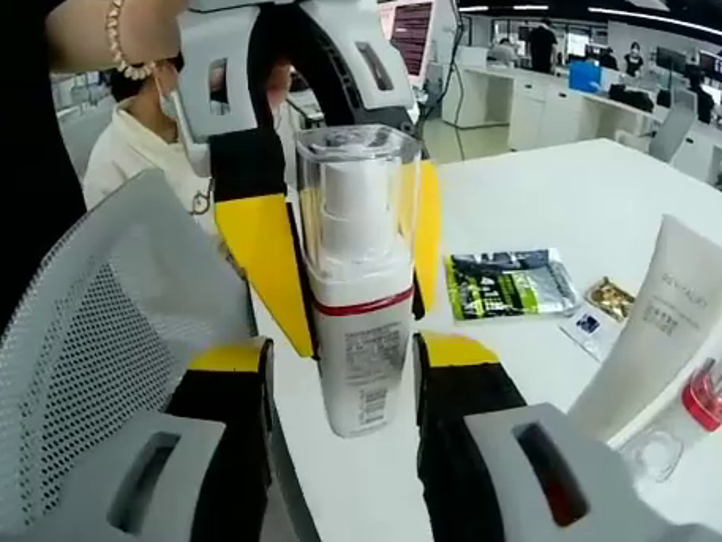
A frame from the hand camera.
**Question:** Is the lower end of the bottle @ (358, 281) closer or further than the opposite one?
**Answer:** further

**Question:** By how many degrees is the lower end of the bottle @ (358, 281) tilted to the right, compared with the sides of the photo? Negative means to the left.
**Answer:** 2

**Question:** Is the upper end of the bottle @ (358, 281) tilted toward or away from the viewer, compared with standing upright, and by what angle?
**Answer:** 9° away

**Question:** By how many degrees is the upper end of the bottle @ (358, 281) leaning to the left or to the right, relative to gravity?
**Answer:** 0°

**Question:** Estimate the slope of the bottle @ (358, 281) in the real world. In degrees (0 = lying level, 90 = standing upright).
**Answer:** 81°

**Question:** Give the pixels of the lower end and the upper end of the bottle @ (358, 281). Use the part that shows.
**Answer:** (361, 435) and (352, 126)

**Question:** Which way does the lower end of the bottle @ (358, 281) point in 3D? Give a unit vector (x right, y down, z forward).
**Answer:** (0.02, 0.86, 0.50)

